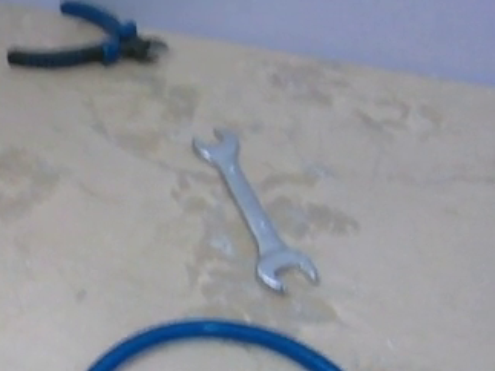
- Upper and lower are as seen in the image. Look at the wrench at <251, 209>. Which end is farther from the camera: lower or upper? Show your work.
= Ends: upper <210, 130>; lower <293, 291>
Axis, lower to upper (right, down, forward): [-0.33, -0.66, 0.67]
Result: the upper end
